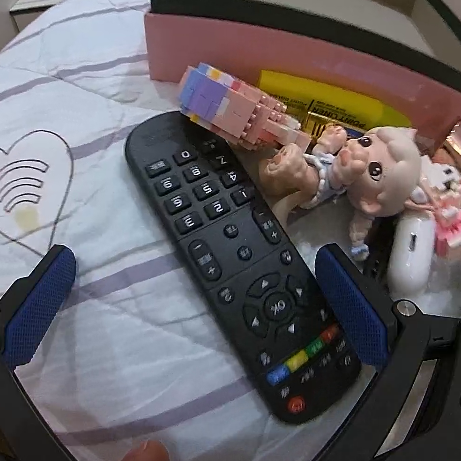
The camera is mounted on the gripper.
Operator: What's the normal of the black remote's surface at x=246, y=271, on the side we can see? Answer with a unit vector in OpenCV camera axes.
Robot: (0.18, -0.29, -0.94)
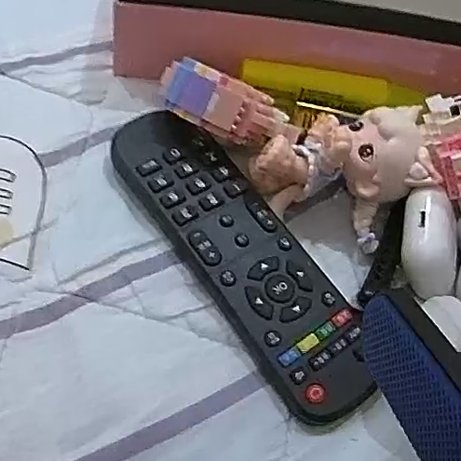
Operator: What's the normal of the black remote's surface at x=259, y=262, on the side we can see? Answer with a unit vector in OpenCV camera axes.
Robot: (0.17, -0.46, -0.87)
